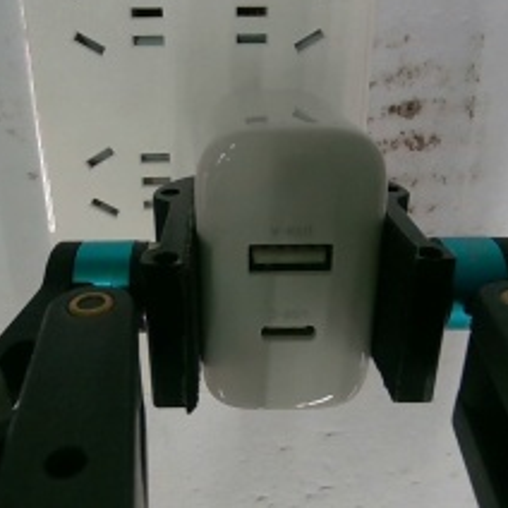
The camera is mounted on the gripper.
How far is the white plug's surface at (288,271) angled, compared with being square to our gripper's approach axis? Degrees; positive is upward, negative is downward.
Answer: 1
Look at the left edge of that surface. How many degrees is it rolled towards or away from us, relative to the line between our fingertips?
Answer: 0°
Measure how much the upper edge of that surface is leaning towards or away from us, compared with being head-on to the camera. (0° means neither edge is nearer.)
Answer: 22° towards
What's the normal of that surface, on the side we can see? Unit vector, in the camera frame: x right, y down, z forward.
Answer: x=0.06, y=0.34, z=-0.94
